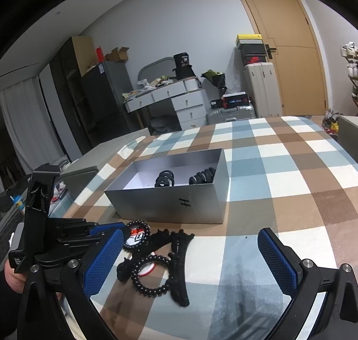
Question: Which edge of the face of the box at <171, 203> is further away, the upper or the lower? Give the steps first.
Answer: Normal (right, down, forward): (-0.33, 0.51, -0.80)
Result: Lower.

